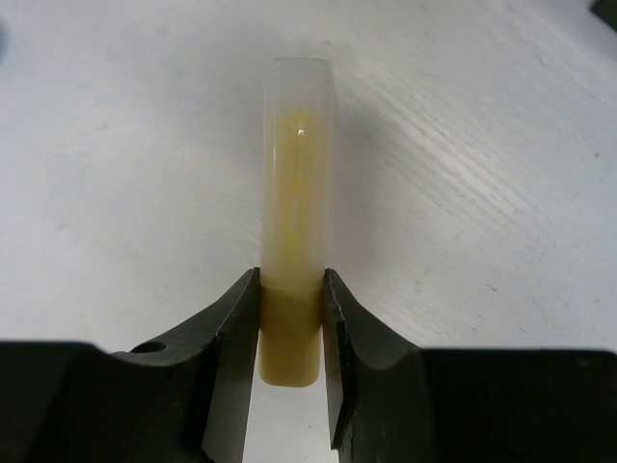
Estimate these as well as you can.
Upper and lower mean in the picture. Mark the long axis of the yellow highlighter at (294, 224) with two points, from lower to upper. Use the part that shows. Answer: (289, 386) and (299, 58)
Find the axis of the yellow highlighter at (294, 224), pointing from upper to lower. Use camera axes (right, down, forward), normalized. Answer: x=-0.04, y=0.99, z=0.13
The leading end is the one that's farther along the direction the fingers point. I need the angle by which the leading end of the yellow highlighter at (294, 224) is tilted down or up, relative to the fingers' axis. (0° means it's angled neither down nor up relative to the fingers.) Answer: 48° up
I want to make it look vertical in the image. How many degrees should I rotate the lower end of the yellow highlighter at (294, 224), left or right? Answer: turn it 2° right
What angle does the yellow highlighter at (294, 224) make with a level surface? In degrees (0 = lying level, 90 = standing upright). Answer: 6°
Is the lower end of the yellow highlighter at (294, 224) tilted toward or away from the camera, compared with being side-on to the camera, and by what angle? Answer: 8° away from the camera
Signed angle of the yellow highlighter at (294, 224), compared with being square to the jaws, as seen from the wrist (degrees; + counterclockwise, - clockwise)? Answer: -2
